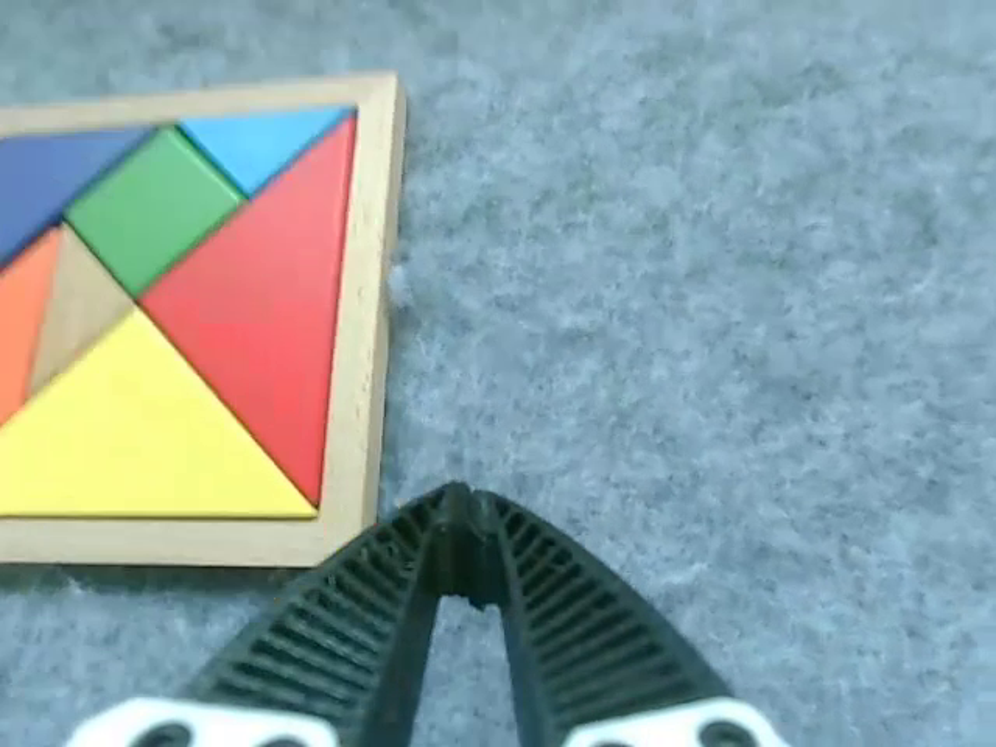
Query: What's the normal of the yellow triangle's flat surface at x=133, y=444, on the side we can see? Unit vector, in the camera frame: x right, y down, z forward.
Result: (-0.17, -0.27, -0.95)
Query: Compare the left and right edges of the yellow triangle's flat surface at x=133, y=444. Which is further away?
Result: Left.
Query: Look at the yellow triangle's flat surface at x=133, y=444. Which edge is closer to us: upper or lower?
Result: Lower.
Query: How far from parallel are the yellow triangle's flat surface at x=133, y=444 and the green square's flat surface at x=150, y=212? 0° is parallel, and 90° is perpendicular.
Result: 2 deg.
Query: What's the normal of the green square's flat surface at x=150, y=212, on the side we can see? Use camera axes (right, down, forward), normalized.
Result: (-0.17, -0.30, -0.94)
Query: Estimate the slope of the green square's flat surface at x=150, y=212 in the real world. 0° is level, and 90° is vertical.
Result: 1 deg.
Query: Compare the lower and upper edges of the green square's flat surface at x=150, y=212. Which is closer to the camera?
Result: Lower.
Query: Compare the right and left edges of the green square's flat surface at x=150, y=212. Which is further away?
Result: Left.
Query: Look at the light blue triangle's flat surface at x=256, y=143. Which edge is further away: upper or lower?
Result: Upper.
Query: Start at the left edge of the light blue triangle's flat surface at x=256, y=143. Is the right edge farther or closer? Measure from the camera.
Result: Closer.
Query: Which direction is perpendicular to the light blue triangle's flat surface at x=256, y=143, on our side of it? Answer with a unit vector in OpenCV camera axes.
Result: (-0.17, -0.32, -0.93)
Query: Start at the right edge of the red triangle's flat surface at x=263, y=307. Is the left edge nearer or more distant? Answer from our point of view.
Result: More distant.
